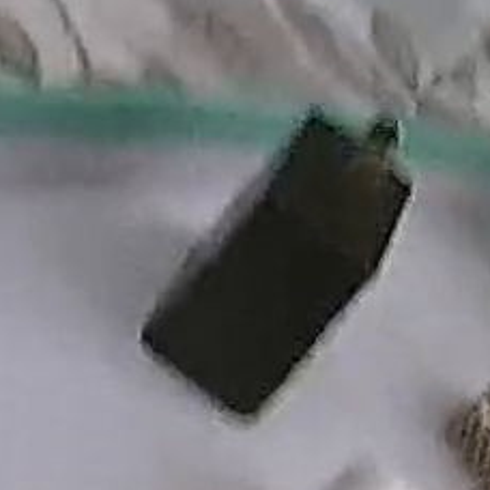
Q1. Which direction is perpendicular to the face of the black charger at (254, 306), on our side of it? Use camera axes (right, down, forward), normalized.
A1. x=-0.26, y=0.51, z=-0.82

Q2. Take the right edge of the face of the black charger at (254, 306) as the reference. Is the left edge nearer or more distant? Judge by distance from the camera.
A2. More distant.

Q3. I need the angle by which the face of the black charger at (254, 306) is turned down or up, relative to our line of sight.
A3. Down by 34 degrees.

